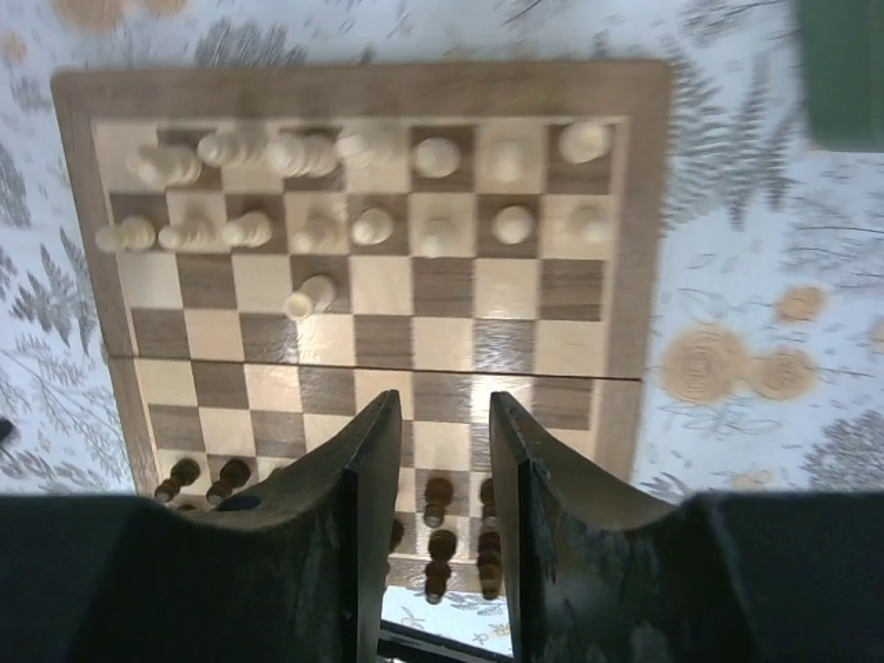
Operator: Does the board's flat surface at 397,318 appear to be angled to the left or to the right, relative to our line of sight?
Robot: left
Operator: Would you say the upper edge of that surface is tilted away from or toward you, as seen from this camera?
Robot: toward
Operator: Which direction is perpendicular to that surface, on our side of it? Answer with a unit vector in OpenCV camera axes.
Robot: x=-0.12, y=0.30, z=-0.95
